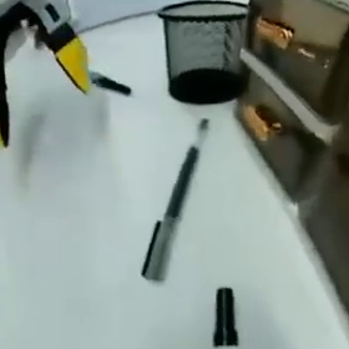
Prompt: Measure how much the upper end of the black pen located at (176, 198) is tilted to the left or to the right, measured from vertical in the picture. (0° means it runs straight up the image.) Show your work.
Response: Ends: upper (208, 119); lower (150, 280)
Result: right by 20°

